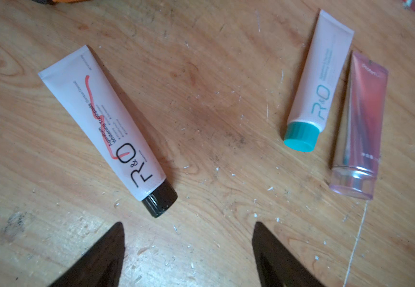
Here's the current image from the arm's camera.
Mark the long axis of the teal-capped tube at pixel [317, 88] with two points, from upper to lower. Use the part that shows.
[341, 7] and [298, 150]
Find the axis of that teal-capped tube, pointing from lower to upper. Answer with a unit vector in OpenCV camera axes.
(0.42, -0.86, 0.28)
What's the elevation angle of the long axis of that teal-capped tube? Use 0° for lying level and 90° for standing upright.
8°
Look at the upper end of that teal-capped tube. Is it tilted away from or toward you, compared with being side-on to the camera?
away from me
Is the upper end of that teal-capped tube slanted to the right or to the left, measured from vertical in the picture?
to the right
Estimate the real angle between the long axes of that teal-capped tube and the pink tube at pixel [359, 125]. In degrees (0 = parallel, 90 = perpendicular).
4°
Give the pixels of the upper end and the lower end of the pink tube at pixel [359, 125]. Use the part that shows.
[367, 48] and [352, 197]
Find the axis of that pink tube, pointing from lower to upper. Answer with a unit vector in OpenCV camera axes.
(0.36, -0.88, 0.31)
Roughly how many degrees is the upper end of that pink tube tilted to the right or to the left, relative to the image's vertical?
to the right by 6°
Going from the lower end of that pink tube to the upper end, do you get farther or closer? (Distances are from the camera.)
farther
